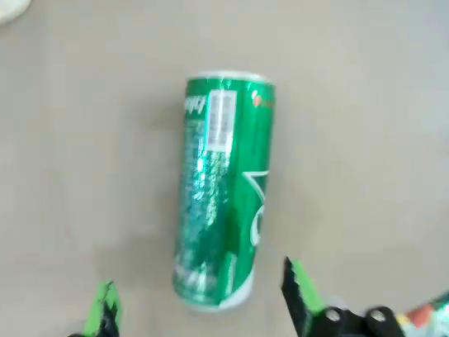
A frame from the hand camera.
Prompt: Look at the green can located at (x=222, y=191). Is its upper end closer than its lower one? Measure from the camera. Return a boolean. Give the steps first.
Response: Ends: upper (x=231, y=71); lower (x=209, y=310)
Axis, lower to upper (right, down, forward): [0.08, -0.99, -0.10]
Result: True

